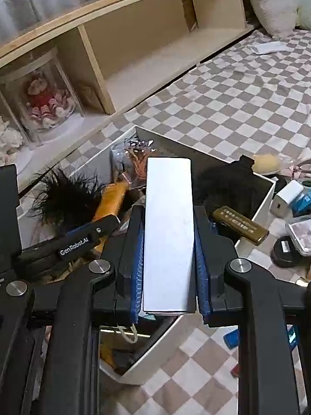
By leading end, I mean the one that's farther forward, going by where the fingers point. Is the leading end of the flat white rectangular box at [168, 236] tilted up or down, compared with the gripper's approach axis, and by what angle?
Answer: 37 deg up
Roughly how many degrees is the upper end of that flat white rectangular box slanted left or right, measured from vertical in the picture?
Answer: 0 deg
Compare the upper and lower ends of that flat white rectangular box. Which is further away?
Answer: upper
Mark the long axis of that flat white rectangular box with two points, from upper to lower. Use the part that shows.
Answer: [168, 157] and [168, 315]
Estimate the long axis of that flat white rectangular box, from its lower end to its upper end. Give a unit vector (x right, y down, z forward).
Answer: [0.03, -0.91, 0.42]
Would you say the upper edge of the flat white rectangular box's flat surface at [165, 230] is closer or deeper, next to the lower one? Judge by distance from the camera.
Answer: deeper
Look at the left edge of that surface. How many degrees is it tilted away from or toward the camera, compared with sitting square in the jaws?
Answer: 0 deg
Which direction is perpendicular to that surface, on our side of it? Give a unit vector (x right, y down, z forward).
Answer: [-0.03, -0.42, -0.91]
